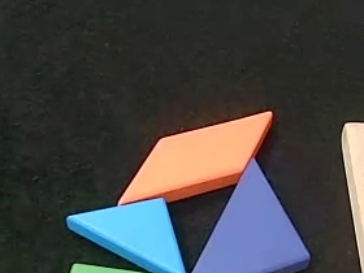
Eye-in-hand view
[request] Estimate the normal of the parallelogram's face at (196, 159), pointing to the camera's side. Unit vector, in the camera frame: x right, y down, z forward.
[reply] (-0.02, -0.71, -0.70)
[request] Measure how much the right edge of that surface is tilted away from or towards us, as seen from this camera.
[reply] 0 degrees
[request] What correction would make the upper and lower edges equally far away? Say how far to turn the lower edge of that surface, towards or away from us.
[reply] Turn it 43 degrees away from us
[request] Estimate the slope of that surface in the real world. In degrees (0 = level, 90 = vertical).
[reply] 5 degrees
